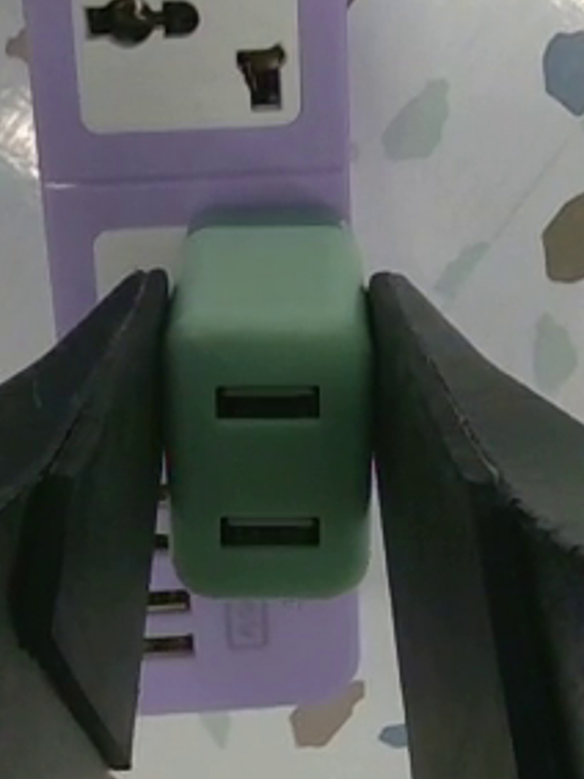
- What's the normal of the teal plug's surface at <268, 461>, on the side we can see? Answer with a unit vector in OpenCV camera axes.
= x=0.03, y=0.43, z=-0.90
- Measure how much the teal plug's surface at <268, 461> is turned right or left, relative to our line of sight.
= 1 degree right
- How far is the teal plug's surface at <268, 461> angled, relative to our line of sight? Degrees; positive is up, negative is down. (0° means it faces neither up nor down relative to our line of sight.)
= -29
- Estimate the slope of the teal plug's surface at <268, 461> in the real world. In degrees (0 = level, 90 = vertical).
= 3 degrees
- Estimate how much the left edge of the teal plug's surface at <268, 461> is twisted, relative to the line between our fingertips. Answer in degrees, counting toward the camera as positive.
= 1
